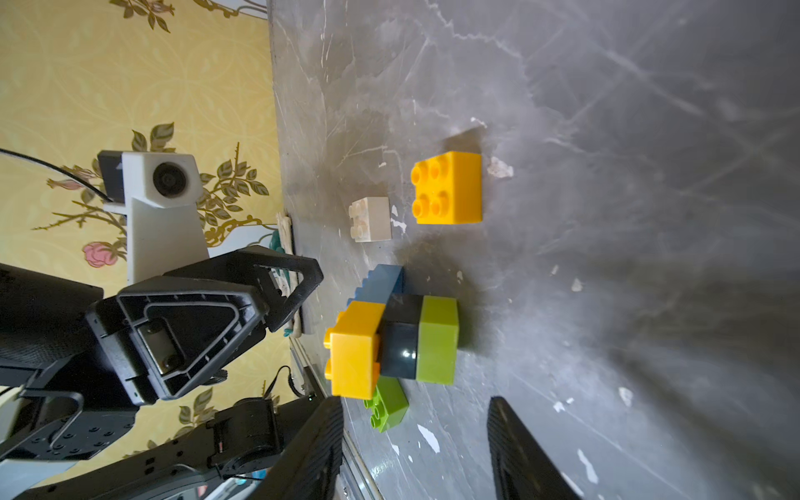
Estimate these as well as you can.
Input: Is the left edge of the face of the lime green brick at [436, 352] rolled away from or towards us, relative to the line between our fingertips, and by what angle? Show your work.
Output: Normal (right, down, forward): (-0.12, 0.16, -0.98)
Line between the fingertips: (1.00, 0.01, -0.04)
Result: away by 5°
